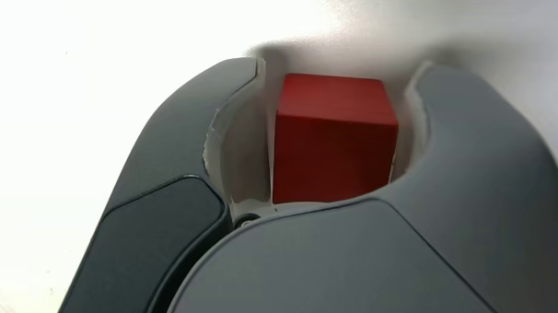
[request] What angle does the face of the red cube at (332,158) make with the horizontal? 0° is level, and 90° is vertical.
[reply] 6 degrees.
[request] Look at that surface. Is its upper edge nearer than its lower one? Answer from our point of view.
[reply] Yes.
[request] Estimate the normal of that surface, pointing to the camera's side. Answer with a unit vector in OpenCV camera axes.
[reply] [-0.13, 0.46, -0.88]
